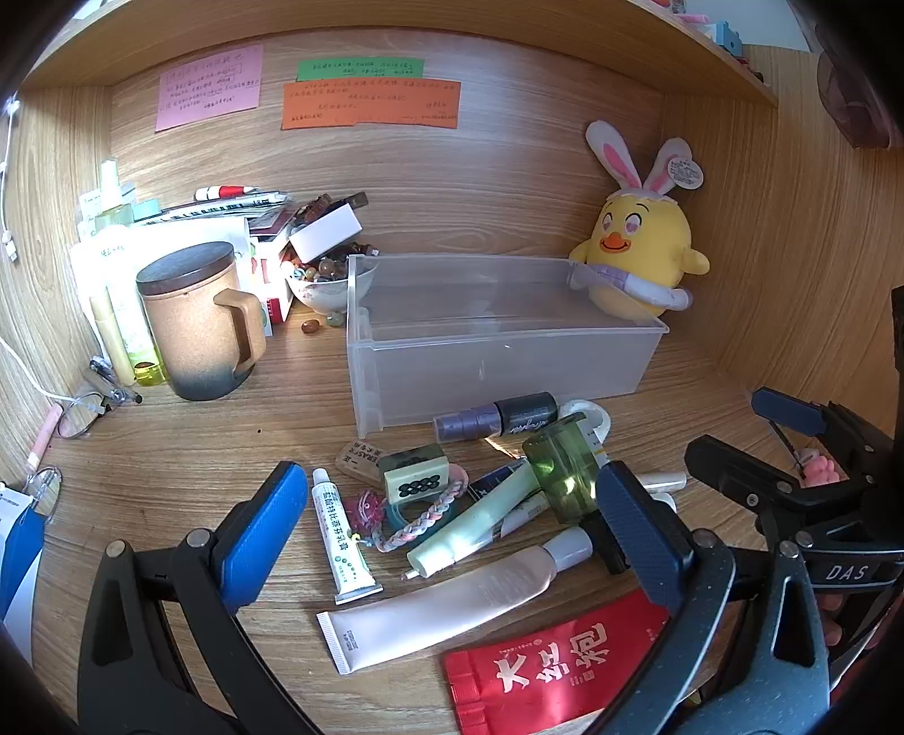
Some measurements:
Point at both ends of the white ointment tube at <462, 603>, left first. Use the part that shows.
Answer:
<327, 646> and <589, 537>
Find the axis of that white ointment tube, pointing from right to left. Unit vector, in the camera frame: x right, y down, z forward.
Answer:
(-0.91, 0.25, -0.33)
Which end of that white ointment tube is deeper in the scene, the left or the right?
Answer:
the right end
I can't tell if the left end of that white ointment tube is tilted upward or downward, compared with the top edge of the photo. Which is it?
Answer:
downward
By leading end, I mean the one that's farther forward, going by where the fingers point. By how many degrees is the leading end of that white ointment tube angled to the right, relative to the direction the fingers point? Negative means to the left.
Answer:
68
